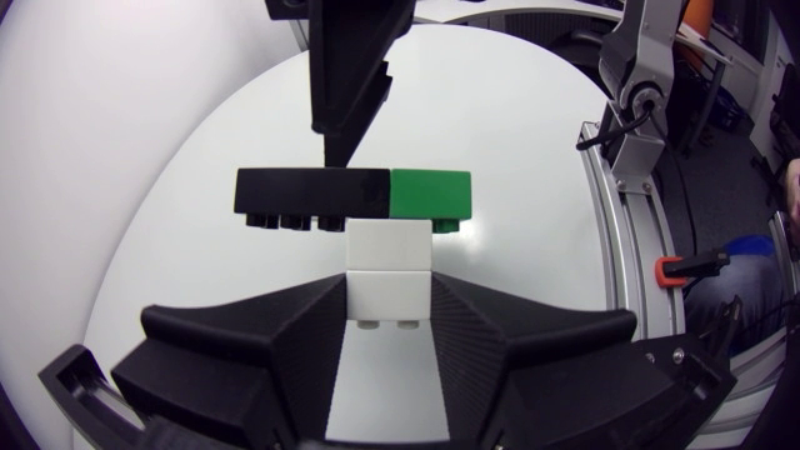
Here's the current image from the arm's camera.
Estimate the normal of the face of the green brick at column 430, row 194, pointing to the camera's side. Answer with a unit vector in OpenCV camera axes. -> (0.06, -0.13, -0.99)
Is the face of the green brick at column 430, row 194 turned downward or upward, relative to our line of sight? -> Up
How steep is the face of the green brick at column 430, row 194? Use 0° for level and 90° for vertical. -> 29°
